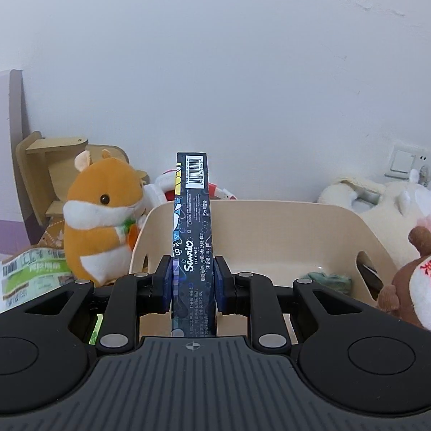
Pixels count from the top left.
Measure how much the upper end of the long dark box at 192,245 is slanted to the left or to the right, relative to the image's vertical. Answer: Left by 1°.
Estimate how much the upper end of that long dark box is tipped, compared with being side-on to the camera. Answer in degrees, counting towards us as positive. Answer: -36
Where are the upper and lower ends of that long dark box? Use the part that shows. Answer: 191,152 and 193,337
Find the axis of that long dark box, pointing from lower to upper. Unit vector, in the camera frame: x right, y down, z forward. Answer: x=-0.06, y=-0.79, z=0.62
